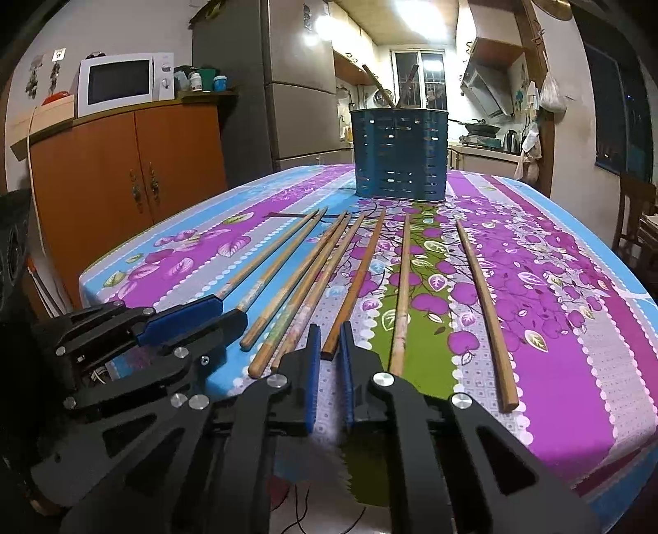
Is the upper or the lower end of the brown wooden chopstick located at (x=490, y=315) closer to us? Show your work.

Ends: upper (x=456, y=221); lower (x=510, y=412)
Axis, lower to upper (right, down, forward): [0.31, -0.49, 0.82]
Result: The lower end

